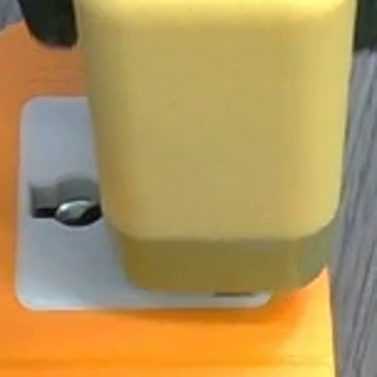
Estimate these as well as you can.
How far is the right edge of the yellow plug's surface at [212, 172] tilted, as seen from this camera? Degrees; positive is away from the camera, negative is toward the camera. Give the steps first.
Normal (right, down, forward): x=-0.04, y=0.72, z=-0.70
Result: -2

